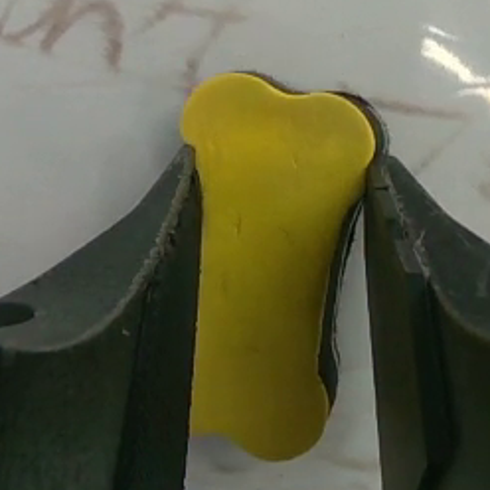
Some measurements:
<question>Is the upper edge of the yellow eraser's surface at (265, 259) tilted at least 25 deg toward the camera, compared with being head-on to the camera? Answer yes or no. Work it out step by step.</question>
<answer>Normal (right, down, forward): x=-0.17, y=0.22, z=-0.96
Result: no</answer>
